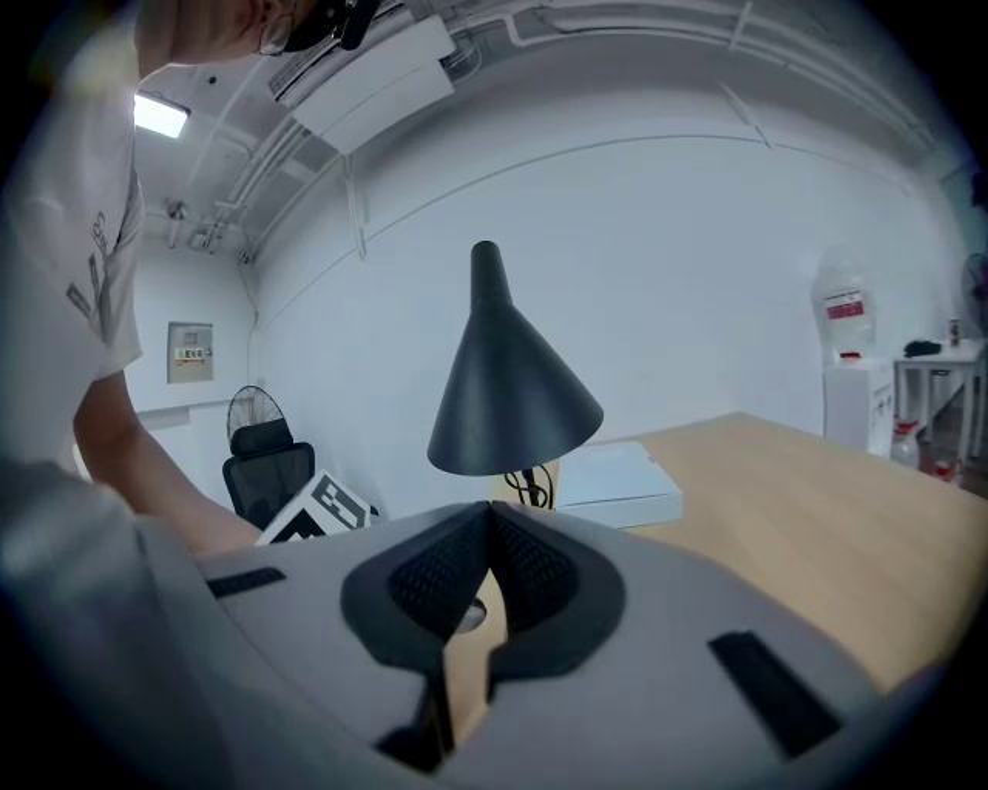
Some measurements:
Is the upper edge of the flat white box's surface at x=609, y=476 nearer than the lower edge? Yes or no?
no
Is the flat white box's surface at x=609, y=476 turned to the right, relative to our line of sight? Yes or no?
no
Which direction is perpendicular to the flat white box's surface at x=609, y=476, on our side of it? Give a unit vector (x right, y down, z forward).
[-0.18, -0.98, -0.02]
